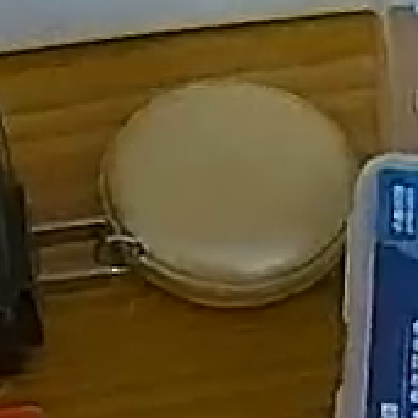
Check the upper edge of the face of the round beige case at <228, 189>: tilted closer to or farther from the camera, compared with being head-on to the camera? farther
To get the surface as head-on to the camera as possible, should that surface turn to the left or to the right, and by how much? turn it left by 2 deg
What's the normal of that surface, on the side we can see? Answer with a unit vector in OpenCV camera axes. x=0.02, y=-0.56, z=-0.83
